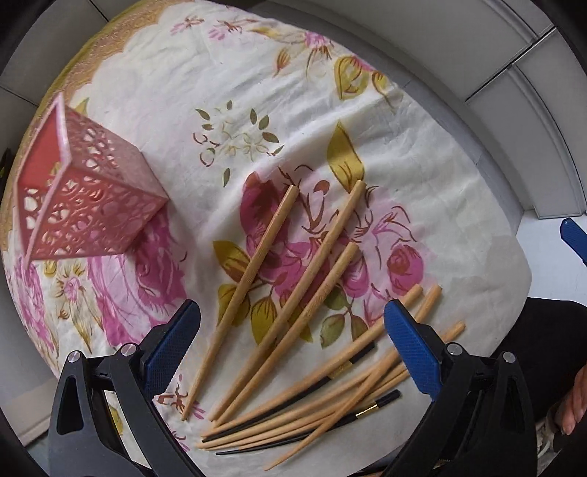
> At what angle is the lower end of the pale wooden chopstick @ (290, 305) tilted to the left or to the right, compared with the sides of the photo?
to the left by 32 degrees
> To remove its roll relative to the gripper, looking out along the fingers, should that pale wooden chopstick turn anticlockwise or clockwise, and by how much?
turn it anticlockwise by 31 degrees
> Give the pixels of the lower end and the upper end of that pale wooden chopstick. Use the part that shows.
(212, 422) and (362, 181)
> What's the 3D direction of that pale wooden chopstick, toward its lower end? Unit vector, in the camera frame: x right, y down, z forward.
x=-0.51, y=0.86, z=0.01
